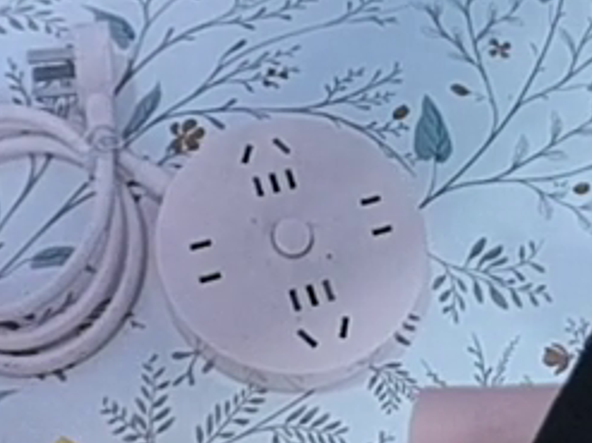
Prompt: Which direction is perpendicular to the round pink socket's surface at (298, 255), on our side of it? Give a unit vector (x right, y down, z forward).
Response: x=0.05, y=-0.39, z=-0.92

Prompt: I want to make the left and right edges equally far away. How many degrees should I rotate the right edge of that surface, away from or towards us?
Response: turn it towards us by 3 degrees

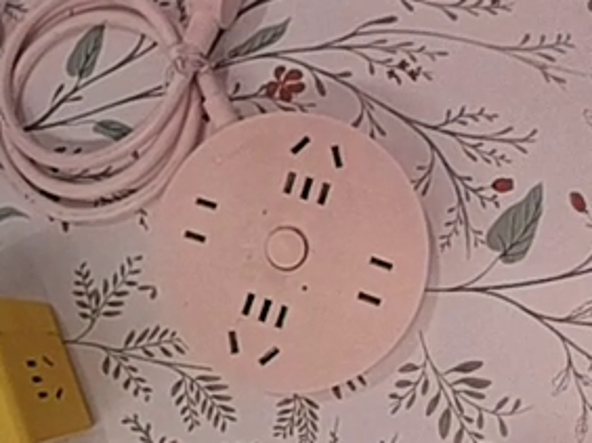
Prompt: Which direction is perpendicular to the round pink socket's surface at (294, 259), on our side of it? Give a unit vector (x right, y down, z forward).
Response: x=-0.13, y=-0.16, z=-0.98

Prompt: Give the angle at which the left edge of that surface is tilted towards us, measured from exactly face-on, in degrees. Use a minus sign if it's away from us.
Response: -7

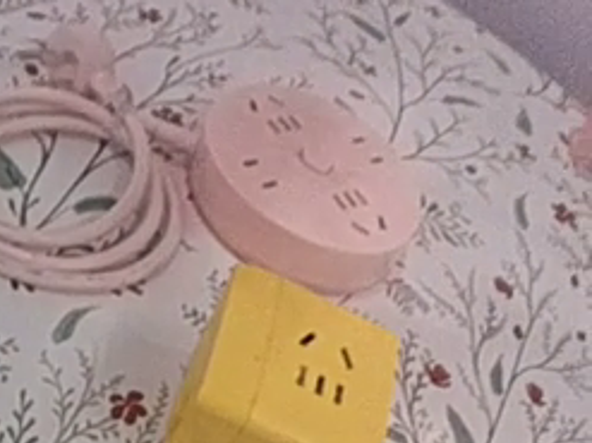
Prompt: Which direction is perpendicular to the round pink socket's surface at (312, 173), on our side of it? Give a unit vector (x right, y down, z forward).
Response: x=0.37, y=-0.66, z=-0.65

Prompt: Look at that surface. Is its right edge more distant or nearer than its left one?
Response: more distant

